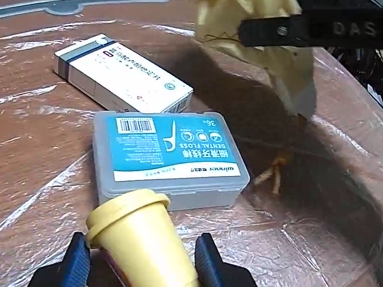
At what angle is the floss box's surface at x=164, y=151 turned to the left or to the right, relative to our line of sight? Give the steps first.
Normal (right, down, forward): [0.30, -0.64, -0.71]
Result: 17° right
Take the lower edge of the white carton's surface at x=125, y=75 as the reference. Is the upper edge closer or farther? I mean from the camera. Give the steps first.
Normal (right, down, forward): [0.29, -0.64, -0.71]
Result: farther
